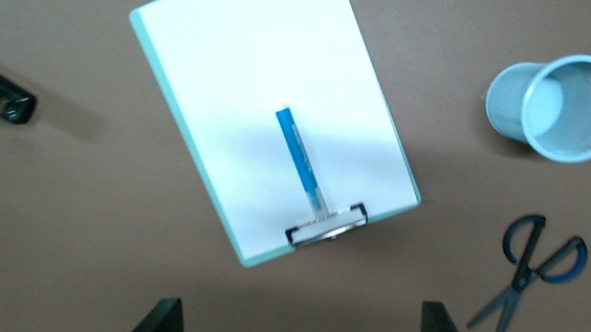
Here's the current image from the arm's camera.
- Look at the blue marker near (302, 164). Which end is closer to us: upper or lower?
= Upper
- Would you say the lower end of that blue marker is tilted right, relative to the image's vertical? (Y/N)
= Y
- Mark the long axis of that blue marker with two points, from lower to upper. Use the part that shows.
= (323, 218) and (281, 109)
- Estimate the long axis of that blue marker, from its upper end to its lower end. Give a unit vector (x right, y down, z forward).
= (0.36, 0.92, 0.18)
